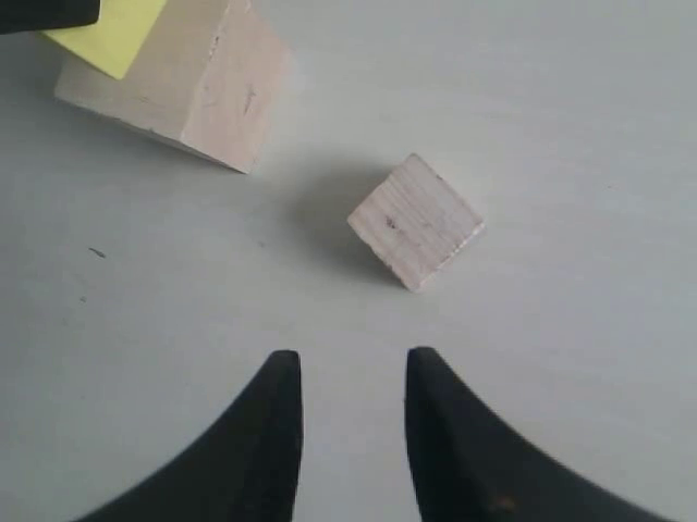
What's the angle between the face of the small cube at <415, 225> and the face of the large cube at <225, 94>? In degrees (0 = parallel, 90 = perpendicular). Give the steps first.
Normal (right, down, forward): [-0.25, -0.06, -0.97]
Other normal: [0.91, 0.35, -0.23]
Result: 89 degrees
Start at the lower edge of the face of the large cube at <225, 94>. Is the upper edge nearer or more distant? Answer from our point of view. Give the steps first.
Normal (right, down, forward): [0.91, 0.35, -0.23]
Result: nearer
